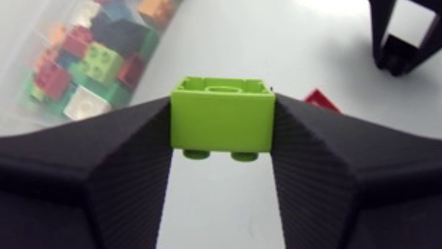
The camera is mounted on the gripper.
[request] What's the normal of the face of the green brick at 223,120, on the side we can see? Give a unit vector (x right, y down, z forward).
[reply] (-0.03, 0.31, -0.95)
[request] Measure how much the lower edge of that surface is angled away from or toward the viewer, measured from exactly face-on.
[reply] 18 degrees away.
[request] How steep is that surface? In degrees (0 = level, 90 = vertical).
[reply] 32 degrees.
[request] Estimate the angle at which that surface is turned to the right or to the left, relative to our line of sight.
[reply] 1 degree left.
